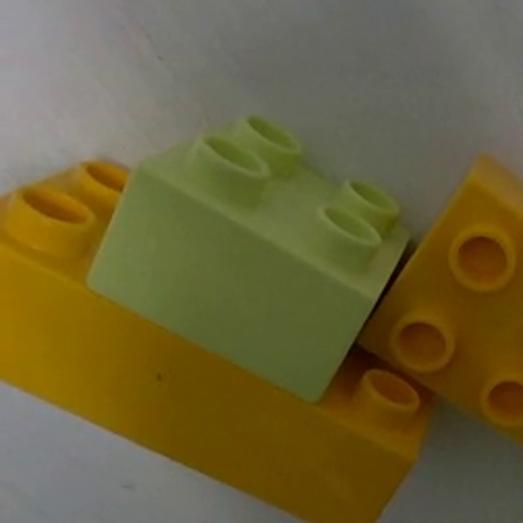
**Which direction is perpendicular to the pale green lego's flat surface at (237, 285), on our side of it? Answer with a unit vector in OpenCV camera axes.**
x=-0.20, y=0.32, z=-0.92

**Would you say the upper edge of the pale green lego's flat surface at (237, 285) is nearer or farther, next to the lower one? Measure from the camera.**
Nearer

